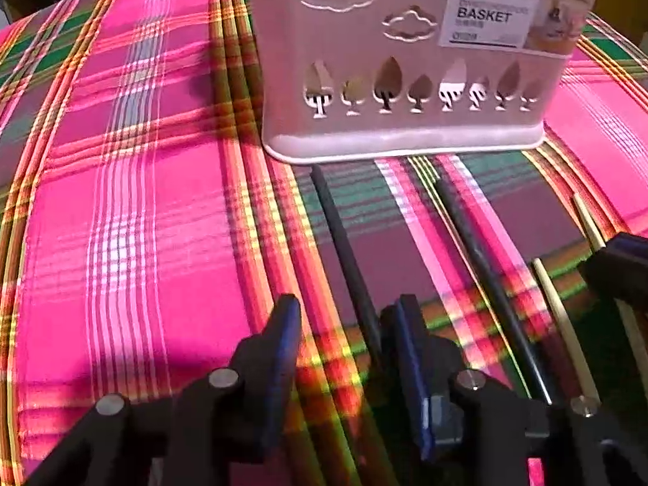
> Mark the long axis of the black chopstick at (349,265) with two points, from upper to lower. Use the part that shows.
(315,165) and (383,365)
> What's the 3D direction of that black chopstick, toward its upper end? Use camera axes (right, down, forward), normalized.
(-0.25, -0.83, 0.50)
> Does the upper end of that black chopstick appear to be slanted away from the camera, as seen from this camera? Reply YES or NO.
YES
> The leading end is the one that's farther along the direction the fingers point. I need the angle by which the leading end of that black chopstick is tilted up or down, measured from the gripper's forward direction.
39° up.
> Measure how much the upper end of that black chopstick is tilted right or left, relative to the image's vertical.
19° left.
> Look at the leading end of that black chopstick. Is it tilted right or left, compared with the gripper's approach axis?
Left.
